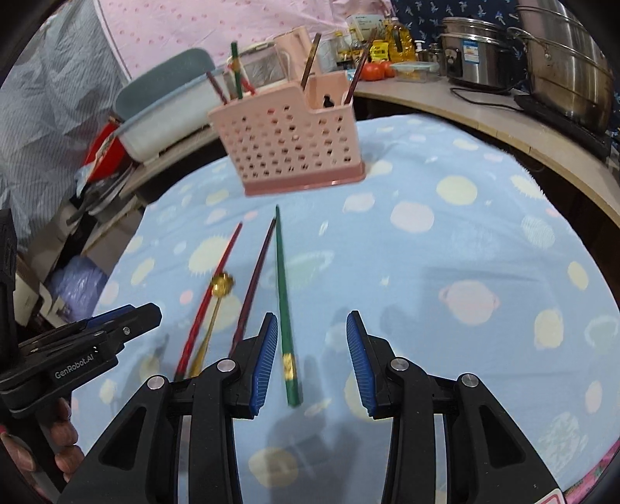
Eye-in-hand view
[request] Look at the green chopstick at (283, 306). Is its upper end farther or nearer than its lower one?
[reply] farther
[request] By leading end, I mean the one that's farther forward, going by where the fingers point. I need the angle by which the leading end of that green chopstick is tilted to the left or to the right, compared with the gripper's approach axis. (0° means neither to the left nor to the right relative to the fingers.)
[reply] to the left by 9 degrees
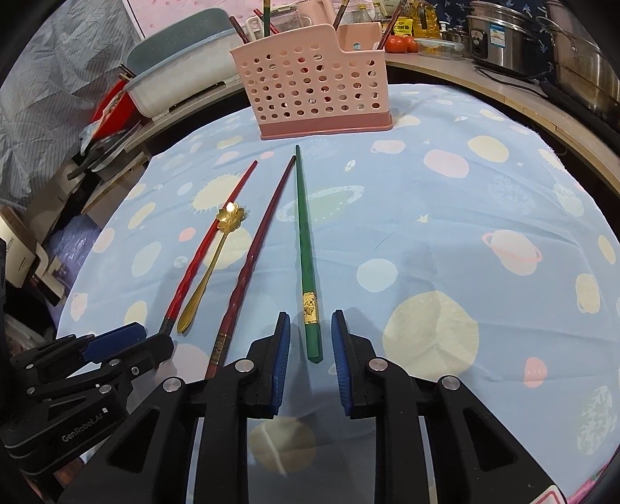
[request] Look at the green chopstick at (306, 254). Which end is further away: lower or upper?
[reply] the upper end
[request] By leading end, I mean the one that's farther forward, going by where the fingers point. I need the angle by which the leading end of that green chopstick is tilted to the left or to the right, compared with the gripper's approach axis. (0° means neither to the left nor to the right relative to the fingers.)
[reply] to the left by 5 degrees
